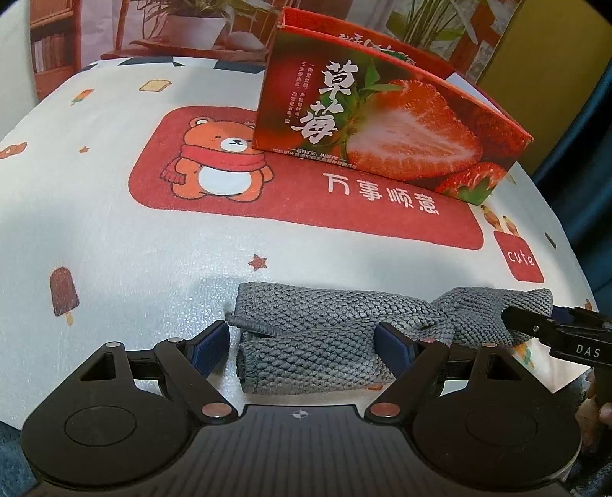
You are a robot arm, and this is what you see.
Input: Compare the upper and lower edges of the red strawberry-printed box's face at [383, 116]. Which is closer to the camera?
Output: upper
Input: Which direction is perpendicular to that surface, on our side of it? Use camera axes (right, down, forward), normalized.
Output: (0.03, 0.80, -0.60)
